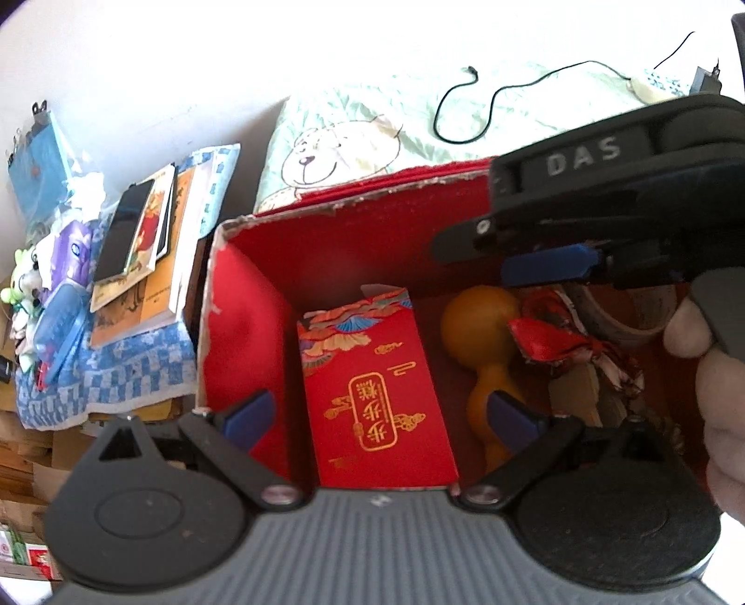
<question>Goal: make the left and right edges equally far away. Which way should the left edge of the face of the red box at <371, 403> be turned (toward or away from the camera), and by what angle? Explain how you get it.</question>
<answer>Normal (right, down, forward): x=-0.22, y=-0.44, z=-0.87
Result: Turn it 13° toward the camera</answer>
